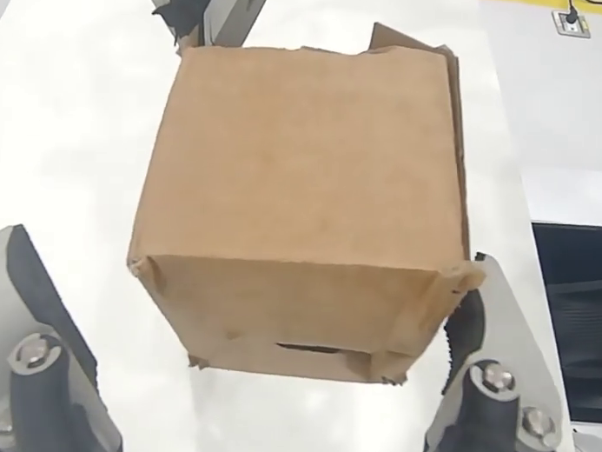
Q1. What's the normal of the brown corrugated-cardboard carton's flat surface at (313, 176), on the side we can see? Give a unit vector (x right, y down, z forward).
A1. [0.00, -0.50, -0.87]

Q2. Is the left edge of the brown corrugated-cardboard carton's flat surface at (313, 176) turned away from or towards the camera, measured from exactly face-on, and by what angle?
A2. towards the camera by 2 degrees

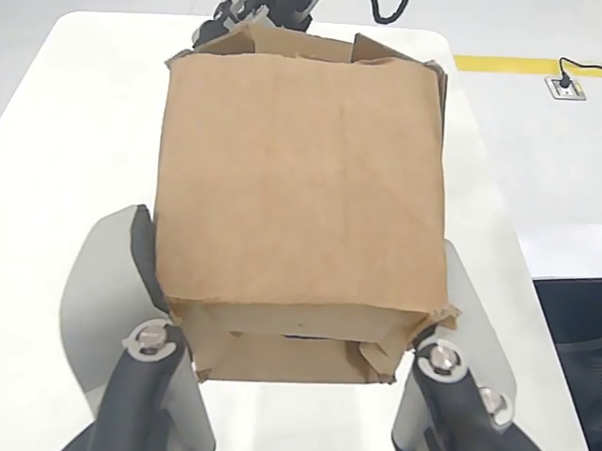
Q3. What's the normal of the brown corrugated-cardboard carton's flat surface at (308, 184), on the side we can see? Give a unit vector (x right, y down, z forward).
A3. [0.01, -0.30, -0.95]

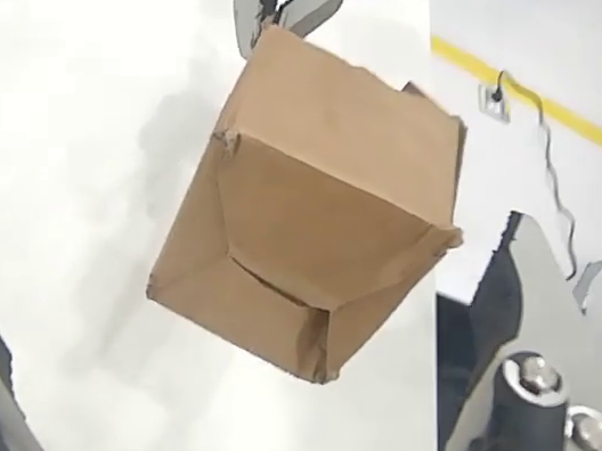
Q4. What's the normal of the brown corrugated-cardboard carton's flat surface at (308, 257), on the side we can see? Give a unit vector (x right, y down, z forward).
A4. [-0.19, 0.64, -0.75]

